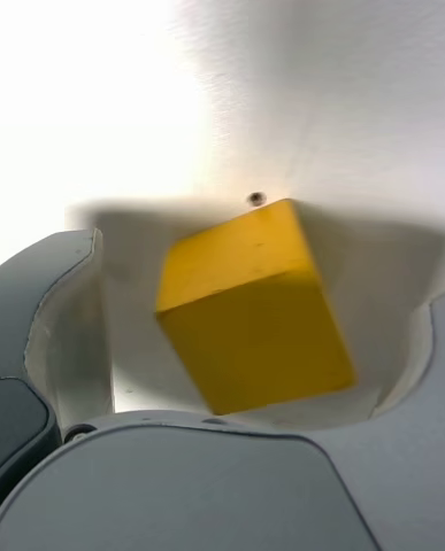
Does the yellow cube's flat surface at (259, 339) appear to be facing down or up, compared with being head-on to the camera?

Down.

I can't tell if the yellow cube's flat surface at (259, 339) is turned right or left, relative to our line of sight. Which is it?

Right.

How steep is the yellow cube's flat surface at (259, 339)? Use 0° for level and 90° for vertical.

7°.

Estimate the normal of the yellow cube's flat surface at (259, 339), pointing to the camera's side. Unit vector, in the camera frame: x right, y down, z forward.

[0.08, 0.43, -0.90]

